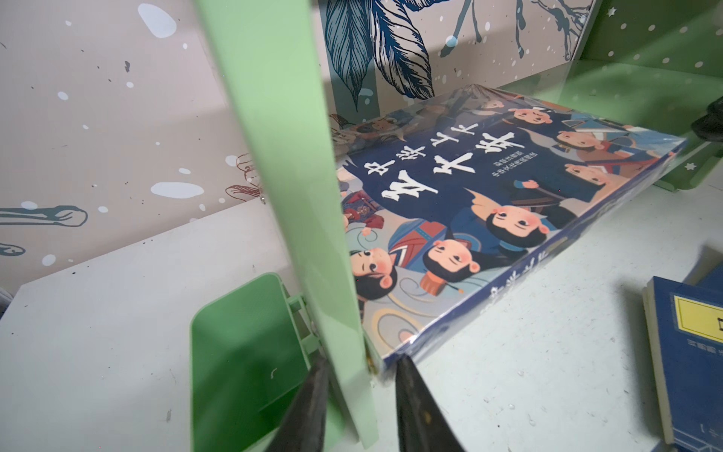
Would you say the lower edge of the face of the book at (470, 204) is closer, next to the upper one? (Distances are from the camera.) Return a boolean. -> true
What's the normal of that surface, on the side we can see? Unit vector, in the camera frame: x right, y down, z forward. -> x=-0.10, y=-0.72, z=-0.69
